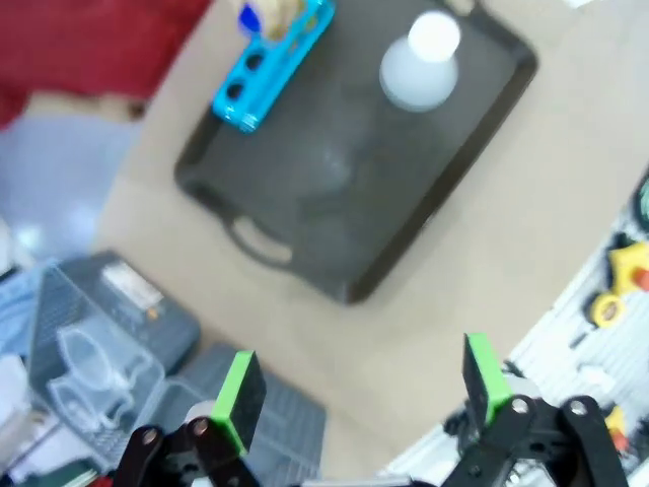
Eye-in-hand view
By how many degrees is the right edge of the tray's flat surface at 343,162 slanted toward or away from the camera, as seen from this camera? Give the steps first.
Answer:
Normal (right, down, forward): (-0.15, 0.24, -0.96)
Result: 6 degrees toward
